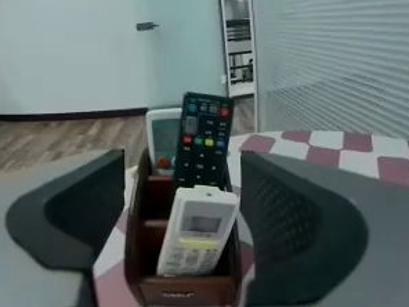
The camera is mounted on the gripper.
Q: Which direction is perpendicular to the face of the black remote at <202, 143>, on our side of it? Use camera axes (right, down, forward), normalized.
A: (0.04, 0.42, -0.91)
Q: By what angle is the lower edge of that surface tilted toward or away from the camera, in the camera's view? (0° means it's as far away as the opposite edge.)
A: 22 deg away
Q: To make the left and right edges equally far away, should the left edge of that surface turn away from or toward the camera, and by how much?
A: turn it 2 deg away from the camera
